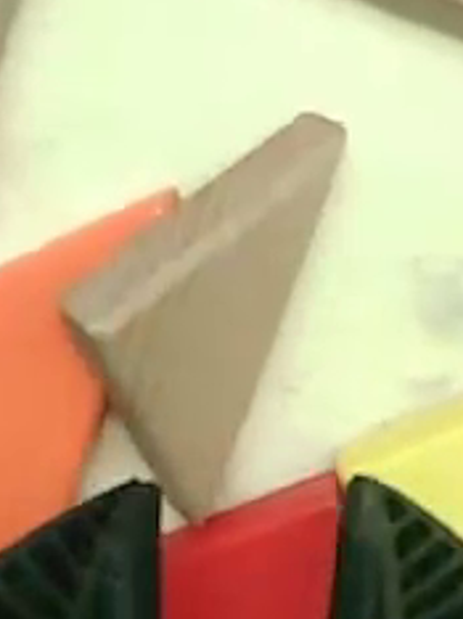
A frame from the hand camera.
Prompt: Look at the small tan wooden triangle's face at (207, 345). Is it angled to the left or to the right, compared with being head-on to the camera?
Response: to the right

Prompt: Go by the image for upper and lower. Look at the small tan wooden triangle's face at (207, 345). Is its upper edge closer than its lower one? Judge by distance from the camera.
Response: yes

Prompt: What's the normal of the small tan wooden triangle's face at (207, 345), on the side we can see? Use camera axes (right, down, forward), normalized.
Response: (0.52, 0.43, -0.74)

